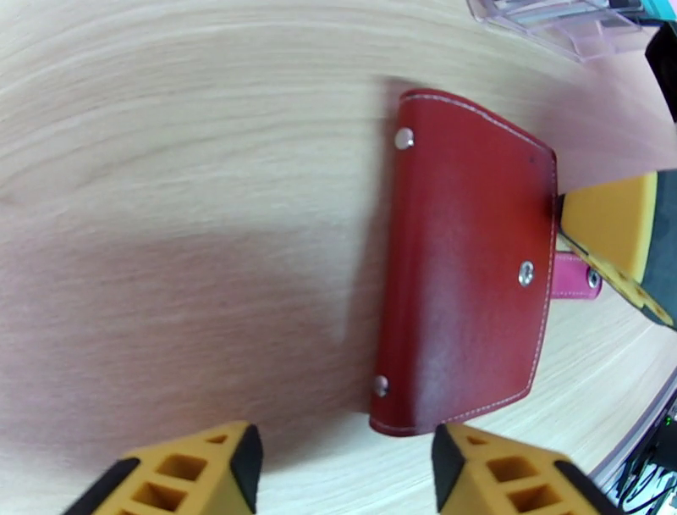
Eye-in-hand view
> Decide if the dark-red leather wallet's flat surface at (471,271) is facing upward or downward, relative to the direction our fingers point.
Up.
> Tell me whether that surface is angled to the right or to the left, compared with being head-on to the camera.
Right.
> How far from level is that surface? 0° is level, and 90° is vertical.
1°.
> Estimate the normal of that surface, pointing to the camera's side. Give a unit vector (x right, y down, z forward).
x=0.33, y=0.05, z=-0.94
